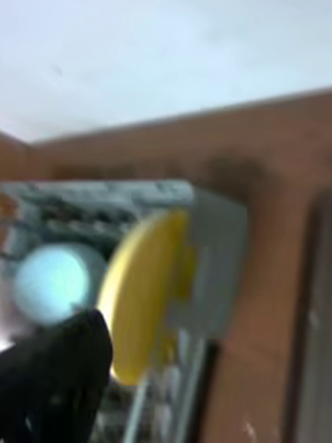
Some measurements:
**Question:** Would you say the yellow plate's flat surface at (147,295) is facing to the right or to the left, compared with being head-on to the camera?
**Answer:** Right.

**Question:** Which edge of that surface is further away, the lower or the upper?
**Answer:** Lower.

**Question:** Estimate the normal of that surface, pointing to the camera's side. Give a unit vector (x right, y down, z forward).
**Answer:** (0.85, 0.11, -0.52)

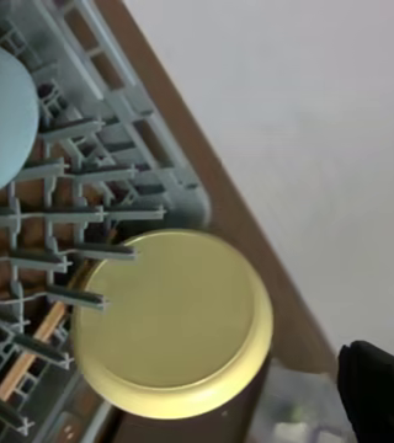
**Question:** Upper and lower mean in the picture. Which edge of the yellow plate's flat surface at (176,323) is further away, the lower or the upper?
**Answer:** Upper.

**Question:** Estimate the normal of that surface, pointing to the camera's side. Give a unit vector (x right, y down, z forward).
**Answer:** (-0.07, -0.65, -0.76)

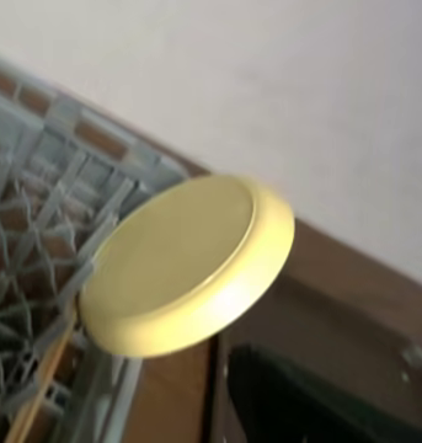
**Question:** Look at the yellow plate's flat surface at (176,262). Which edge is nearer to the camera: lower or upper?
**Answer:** Lower.

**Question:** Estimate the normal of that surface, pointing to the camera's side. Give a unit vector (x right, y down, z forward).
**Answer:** (-0.49, -0.70, -0.52)

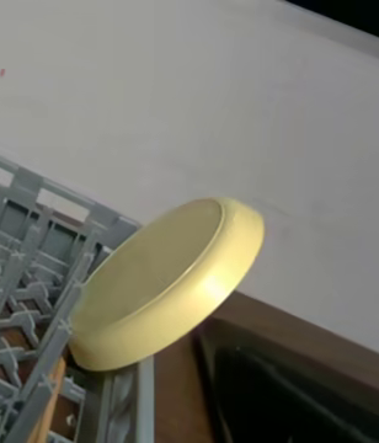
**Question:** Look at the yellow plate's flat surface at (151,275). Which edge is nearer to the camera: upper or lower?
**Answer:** Lower.

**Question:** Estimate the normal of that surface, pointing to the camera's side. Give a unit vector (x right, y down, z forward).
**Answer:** (-0.60, -0.73, -0.32)

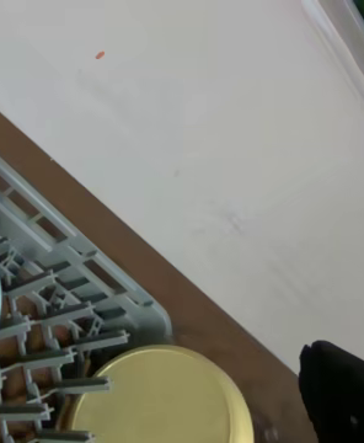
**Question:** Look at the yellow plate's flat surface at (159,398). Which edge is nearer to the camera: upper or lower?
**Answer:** Lower.

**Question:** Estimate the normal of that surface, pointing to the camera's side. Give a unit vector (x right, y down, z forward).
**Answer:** (-0.24, -0.74, -0.62)

